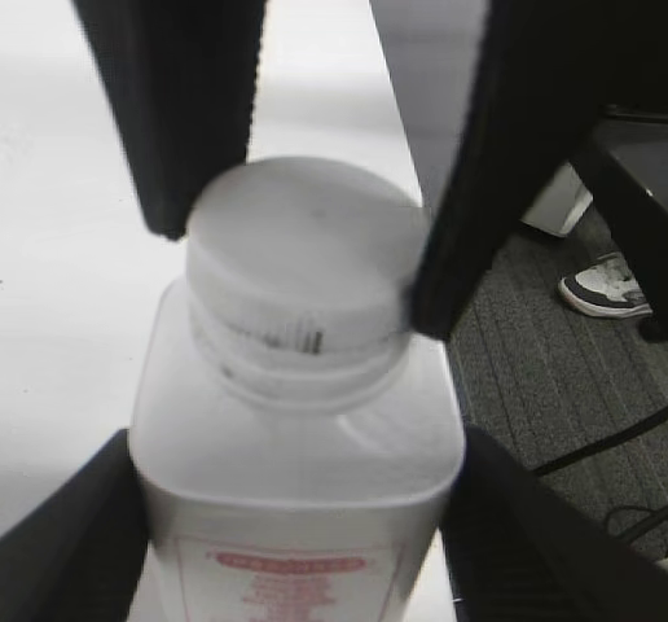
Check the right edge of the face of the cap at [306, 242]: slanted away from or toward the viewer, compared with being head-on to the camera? away
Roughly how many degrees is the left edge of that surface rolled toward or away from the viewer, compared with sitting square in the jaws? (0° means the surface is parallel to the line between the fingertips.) toward by 7 degrees
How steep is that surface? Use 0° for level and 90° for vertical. 6 degrees
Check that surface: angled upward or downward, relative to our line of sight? up
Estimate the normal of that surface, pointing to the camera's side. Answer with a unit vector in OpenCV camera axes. (0.18, -0.61, -0.77)
